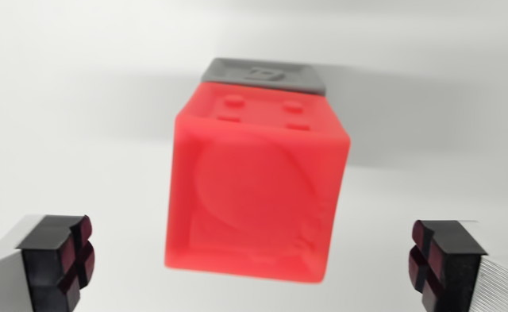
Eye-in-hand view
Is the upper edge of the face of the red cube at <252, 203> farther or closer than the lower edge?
closer

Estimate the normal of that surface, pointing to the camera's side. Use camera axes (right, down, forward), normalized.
[-0.02, 0.34, -0.94]

